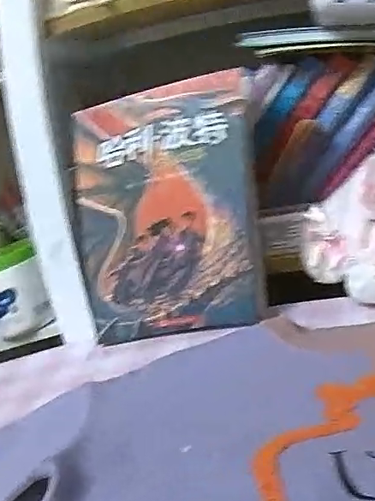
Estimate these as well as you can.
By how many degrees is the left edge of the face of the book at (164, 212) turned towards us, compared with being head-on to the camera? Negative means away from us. -26
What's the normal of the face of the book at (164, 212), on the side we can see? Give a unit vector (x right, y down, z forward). (-0.40, 0.06, -0.91)
